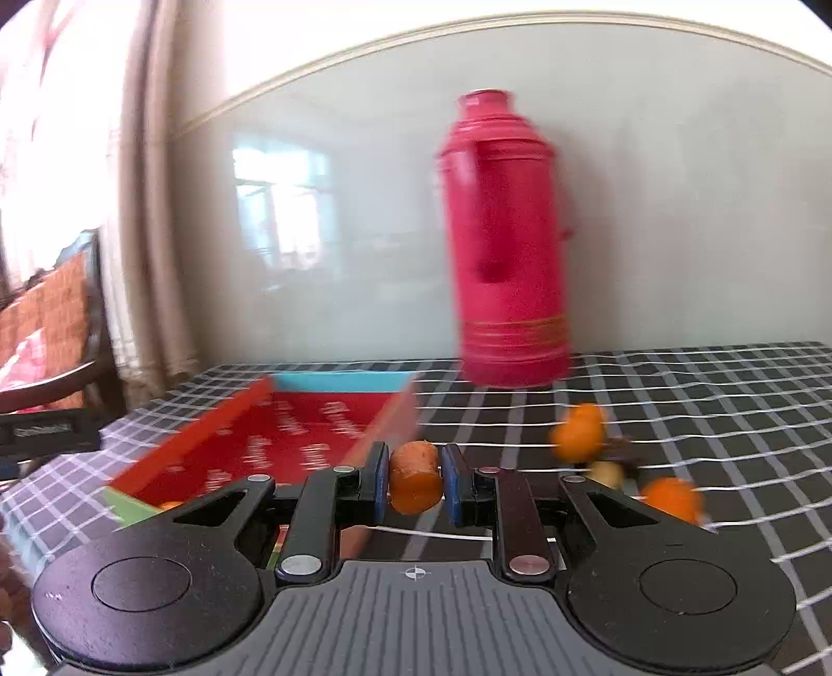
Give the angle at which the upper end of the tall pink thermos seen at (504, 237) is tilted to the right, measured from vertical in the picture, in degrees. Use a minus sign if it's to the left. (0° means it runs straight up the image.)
-6
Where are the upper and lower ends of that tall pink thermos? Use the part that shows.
(484, 89) and (513, 388)
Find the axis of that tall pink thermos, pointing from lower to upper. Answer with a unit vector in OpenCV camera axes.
(-0.12, -0.96, -0.27)
